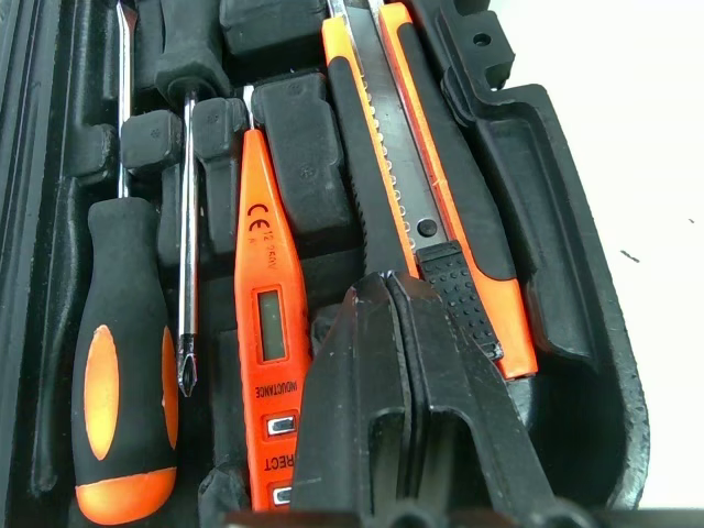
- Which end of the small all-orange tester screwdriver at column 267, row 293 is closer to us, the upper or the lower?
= The lower end
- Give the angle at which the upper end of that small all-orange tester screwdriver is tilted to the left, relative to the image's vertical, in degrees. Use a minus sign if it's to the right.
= 4
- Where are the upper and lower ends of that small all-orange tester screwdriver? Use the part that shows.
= column 254, row 86 and column 282, row 508
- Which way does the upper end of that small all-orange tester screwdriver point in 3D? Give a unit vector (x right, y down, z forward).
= (-0.13, -0.92, 0.37)
